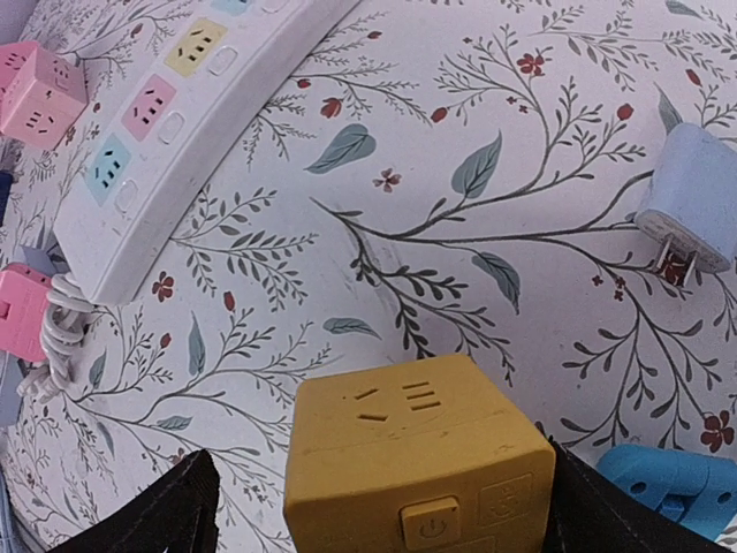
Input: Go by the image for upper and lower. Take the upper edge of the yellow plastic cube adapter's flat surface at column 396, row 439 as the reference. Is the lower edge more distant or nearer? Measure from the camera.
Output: nearer
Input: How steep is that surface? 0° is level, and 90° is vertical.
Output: 73 degrees
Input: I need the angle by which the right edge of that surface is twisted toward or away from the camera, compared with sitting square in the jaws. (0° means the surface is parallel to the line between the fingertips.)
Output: toward by 8 degrees
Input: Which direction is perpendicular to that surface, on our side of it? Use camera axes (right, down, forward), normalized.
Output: [-0.16, -0.98, -0.14]
